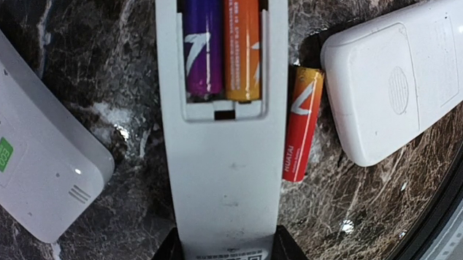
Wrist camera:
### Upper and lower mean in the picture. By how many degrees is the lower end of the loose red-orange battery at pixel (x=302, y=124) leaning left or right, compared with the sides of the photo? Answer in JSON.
{"direction": "left", "degrees": 8}

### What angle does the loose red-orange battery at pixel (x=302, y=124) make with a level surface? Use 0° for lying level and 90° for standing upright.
1 degree

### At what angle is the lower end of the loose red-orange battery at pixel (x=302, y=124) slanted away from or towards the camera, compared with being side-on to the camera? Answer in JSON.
{"direction": "away", "degrees": 17}

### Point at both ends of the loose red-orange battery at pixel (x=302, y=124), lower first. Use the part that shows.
(x=292, y=182) and (x=309, y=66)

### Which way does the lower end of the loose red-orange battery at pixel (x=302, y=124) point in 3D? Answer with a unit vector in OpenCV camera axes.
x=-0.07, y=0.94, z=0.32

